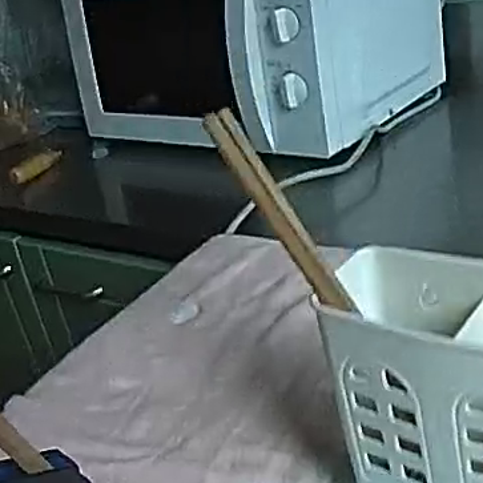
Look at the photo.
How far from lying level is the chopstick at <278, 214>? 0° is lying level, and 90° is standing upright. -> 63°
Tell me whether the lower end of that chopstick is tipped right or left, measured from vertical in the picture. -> right
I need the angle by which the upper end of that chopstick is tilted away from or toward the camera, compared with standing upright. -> away from the camera by 15°
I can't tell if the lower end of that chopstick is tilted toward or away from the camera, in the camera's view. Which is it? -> away from the camera
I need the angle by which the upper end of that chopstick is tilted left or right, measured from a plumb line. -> left by 23°
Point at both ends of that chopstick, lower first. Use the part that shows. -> <347, 317> and <212, 111>
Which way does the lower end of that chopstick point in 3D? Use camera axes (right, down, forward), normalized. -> x=0.56, y=0.81, z=0.14
